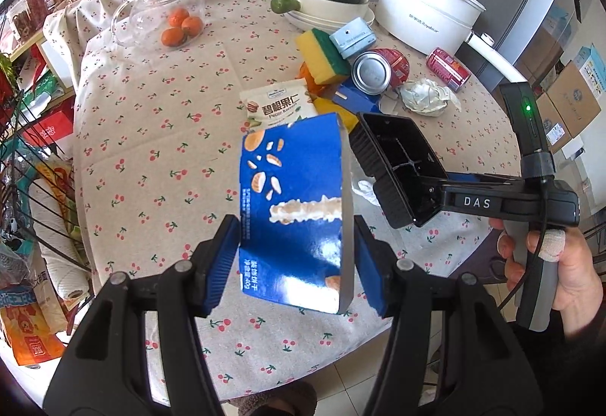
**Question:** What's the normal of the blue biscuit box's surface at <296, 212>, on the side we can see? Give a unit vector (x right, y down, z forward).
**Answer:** x=-0.44, y=-0.06, z=-0.90

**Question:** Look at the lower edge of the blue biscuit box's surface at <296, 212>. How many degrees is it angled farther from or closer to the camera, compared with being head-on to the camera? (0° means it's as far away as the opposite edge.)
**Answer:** 3° closer

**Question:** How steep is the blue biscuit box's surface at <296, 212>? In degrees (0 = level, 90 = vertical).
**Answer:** 38°

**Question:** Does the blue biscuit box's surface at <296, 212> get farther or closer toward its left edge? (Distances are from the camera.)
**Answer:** farther

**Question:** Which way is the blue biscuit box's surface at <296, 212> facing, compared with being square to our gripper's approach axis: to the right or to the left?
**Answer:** left

